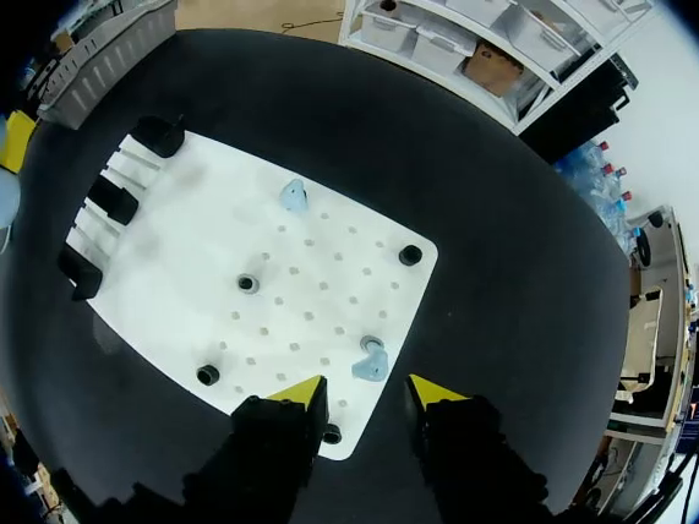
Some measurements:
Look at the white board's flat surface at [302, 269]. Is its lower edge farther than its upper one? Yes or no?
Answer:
No.
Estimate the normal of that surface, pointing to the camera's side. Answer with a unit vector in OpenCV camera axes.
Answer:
[0.15, -0.23, -0.96]
